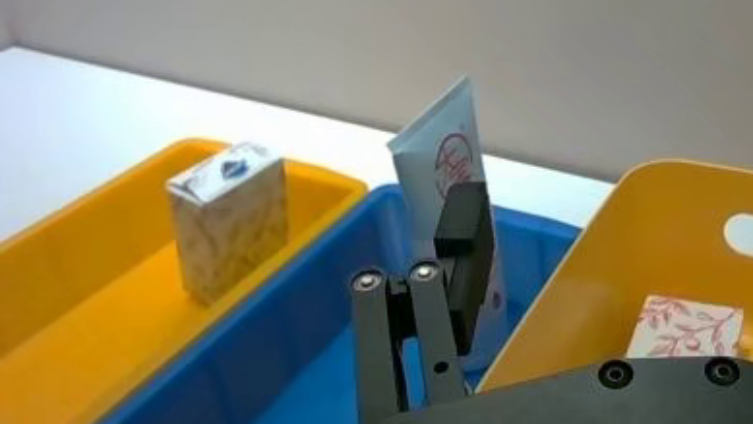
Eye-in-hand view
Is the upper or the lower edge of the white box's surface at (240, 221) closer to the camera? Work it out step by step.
Normal (right, down, forward): (0.74, 0.44, -0.51)
Result: upper
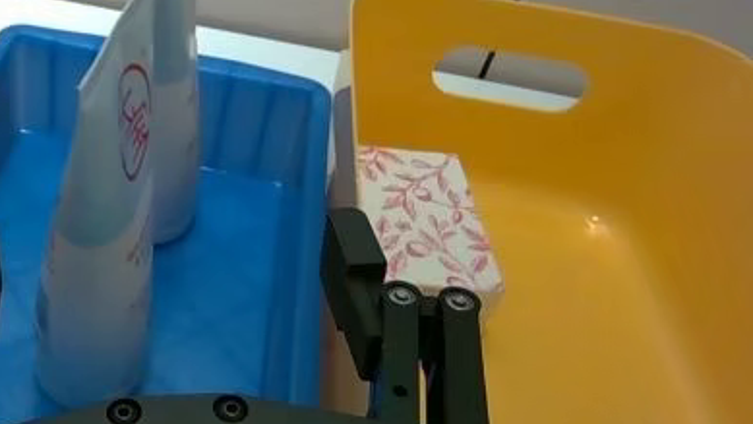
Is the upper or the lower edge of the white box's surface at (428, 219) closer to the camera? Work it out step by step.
Normal (right, down, forward): (0.27, -0.70, -0.66)
Result: lower
